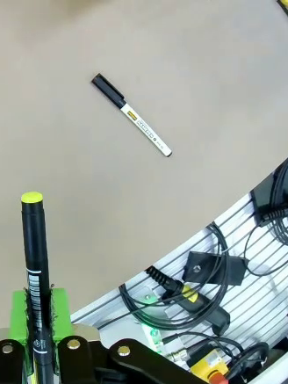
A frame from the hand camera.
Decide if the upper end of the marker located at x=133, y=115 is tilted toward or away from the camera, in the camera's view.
toward the camera
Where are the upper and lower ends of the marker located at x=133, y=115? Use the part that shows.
x=94, y=77 and x=169, y=155
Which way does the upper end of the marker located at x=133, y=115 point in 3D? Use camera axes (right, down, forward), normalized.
[-0.64, -0.68, -0.37]
